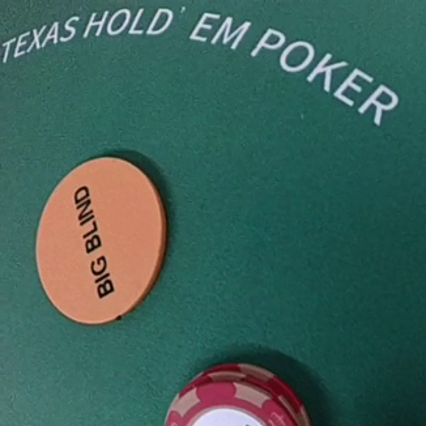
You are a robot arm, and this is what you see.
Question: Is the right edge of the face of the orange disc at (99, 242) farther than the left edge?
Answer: no

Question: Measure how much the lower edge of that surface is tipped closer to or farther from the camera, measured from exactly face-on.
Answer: closer by 9°

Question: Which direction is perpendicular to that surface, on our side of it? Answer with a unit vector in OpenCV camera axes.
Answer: (-0.37, -0.19, -0.91)

